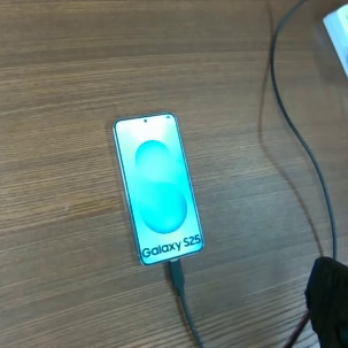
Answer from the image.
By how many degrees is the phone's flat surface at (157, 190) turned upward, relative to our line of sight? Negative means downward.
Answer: 5
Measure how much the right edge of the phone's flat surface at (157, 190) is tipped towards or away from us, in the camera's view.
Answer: away by 21°
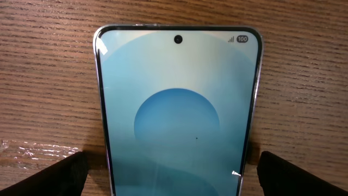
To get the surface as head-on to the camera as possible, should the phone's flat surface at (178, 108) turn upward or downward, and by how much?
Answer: turn it up by 20°
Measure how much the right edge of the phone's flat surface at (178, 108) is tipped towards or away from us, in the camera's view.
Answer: away by 3°
